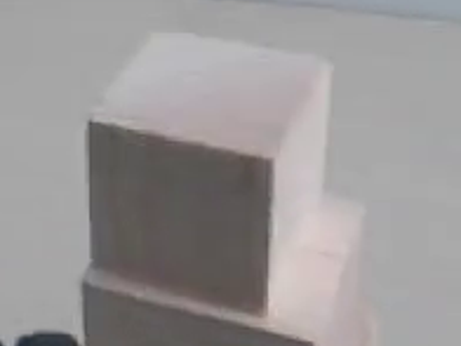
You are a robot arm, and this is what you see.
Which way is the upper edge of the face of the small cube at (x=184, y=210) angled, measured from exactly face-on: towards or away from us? towards
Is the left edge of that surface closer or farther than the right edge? farther
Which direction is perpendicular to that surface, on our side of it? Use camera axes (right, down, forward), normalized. (-0.28, 0.56, -0.78)
